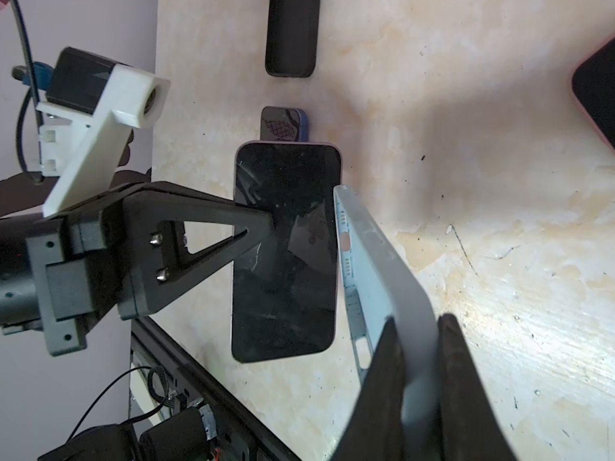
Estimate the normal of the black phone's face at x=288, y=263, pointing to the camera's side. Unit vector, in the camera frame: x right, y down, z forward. [-0.07, 0.27, -0.96]
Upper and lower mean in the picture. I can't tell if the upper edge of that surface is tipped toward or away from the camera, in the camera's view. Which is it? Toward the camera
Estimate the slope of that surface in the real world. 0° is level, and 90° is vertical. 49°
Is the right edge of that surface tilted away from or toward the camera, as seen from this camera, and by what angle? Toward the camera by 7°
